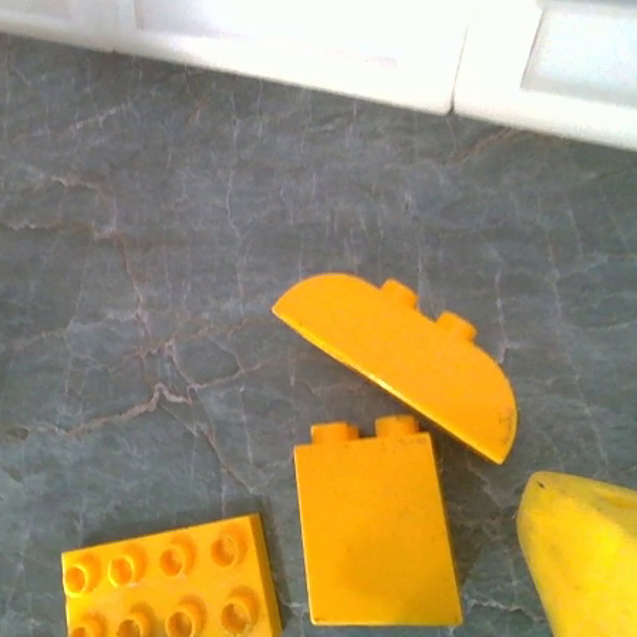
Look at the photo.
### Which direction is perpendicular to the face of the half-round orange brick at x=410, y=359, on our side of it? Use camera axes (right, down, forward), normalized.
(-0.22, -0.24, -0.95)

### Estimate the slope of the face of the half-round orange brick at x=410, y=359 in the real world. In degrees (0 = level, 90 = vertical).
1°

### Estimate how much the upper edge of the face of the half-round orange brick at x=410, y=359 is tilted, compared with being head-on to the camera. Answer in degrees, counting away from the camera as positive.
10

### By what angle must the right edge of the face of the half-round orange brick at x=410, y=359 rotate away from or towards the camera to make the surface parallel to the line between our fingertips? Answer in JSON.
{"turn": "away", "degrees": 20}

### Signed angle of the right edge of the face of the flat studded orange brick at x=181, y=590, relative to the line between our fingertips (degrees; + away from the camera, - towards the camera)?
-20

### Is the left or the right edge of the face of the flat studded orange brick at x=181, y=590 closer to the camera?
Right

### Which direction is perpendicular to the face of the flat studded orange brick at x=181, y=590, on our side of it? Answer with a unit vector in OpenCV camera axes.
(-0.21, -0.25, -0.95)

